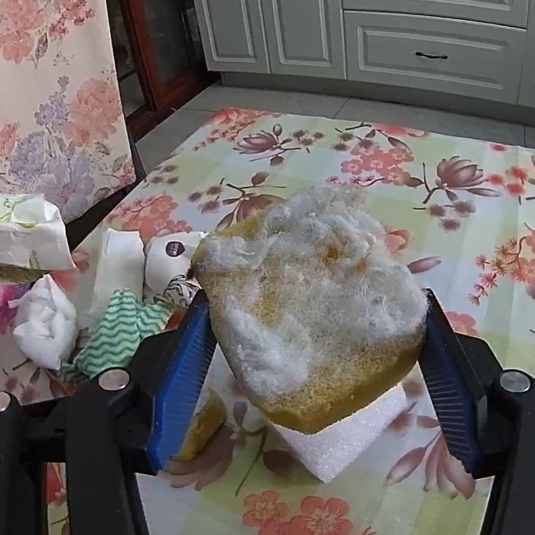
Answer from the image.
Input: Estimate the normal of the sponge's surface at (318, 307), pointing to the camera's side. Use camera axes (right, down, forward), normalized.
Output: [-0.20, -0.45, -0.87]
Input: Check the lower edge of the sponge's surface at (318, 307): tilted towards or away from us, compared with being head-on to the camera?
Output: Towards us
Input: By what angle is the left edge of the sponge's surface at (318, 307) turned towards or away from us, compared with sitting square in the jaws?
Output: Away from us by 6 deg
